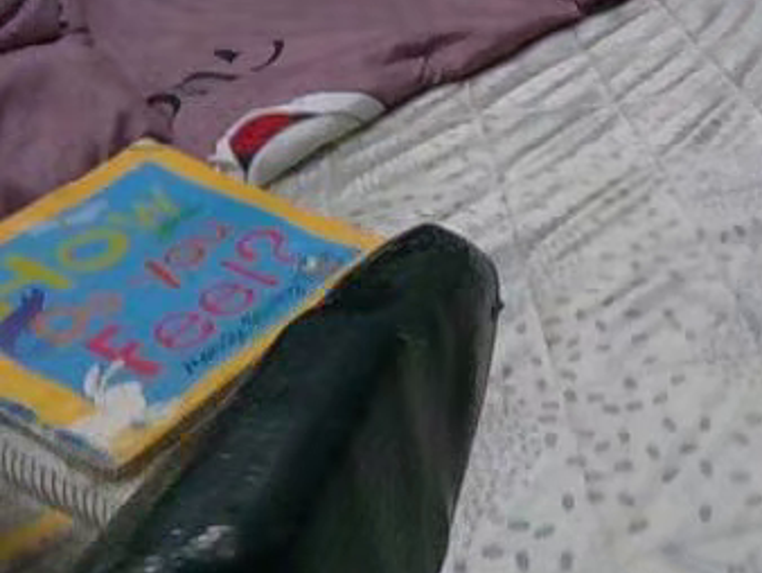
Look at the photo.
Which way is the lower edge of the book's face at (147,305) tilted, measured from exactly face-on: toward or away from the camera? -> toward
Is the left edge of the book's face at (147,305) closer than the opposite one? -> nope
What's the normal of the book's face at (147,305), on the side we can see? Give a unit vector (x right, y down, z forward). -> x=-0.17, y=-0.74, z=-0.65
